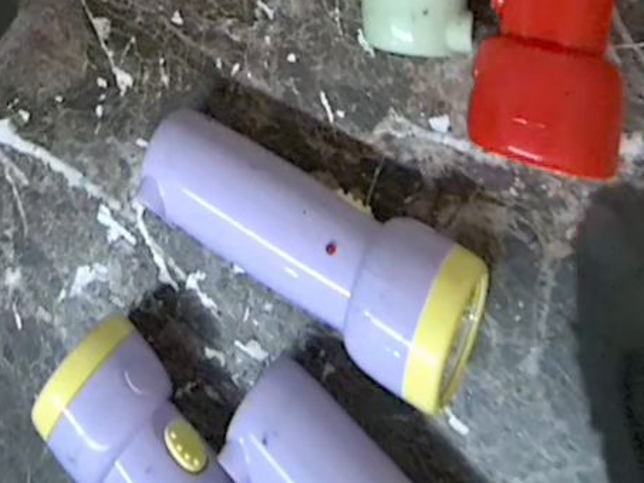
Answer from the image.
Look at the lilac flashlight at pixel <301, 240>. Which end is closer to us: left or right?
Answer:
Right.
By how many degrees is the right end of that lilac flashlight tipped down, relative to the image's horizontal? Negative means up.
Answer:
33
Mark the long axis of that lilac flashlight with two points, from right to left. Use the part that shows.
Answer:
<470, 352> and <151, 141>
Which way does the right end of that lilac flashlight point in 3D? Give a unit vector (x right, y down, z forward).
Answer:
(0.84, 0.44, -0.32)
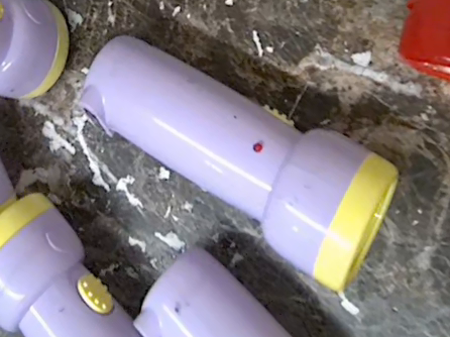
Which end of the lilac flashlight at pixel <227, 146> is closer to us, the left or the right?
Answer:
Right.
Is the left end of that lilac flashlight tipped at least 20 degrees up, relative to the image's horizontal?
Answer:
Yes.
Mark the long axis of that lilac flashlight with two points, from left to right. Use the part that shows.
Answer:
<95, 59> and <372, 243>
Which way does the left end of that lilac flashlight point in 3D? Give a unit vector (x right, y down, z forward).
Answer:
(-0.81, -0.50, 0.32)
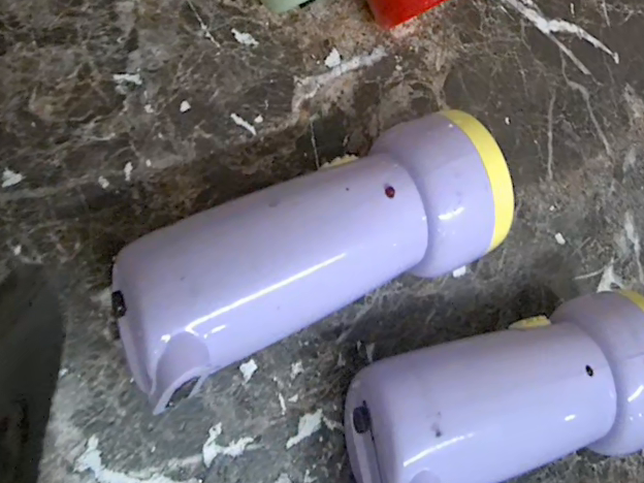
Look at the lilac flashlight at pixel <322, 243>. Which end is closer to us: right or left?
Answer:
Left.
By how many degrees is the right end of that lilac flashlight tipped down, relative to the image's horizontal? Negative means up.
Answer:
-24
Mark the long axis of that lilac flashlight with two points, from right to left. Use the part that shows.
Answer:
<505, 160> and <118, 334>
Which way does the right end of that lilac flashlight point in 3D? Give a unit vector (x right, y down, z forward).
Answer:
(0.86, -0.32, 0.40)
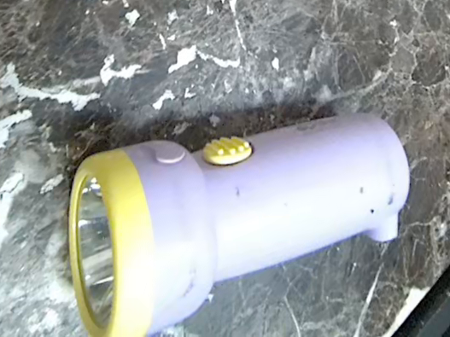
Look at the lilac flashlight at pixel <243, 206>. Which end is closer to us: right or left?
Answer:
Left.
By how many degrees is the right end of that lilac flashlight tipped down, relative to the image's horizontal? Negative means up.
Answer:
-17
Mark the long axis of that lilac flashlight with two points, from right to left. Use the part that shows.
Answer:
<406, 156> and <70, 259>
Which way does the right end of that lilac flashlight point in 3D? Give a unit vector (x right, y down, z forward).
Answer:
(0.83, -0.17, 0.54)
